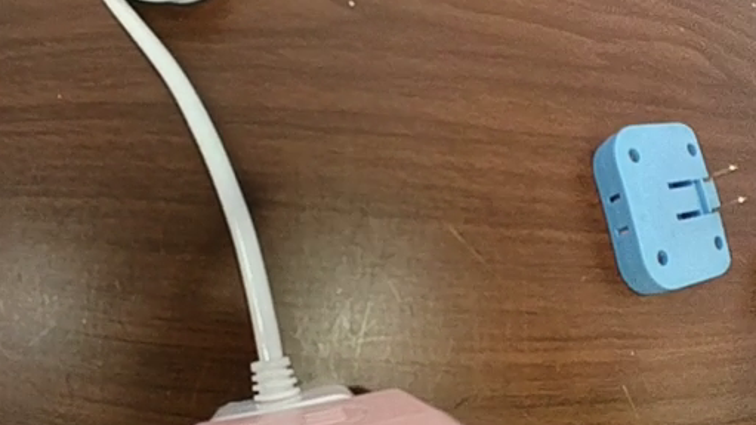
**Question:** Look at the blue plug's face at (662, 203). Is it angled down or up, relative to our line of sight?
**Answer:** up

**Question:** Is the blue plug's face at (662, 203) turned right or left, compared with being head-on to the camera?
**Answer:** right

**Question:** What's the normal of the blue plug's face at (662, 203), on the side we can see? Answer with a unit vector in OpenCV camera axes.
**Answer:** (0.17, -0.27, -0.95)

